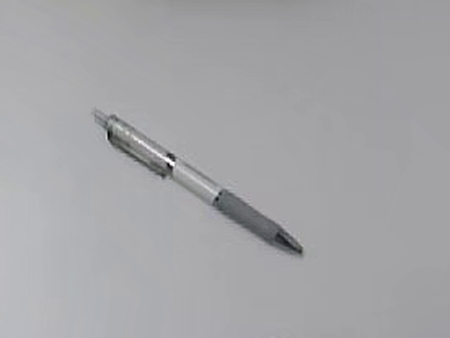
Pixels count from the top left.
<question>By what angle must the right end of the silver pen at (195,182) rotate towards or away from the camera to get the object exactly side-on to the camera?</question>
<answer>Turn it 13° away from the camera.</answer>
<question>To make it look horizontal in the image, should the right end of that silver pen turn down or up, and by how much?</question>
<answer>Turn it 33° up.</answer>
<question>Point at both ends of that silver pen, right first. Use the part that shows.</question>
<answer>(302,252) and (91,114)</answer>
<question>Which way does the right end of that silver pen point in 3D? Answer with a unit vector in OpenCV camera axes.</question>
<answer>[0.82, 0.54, -0.20]</answer>
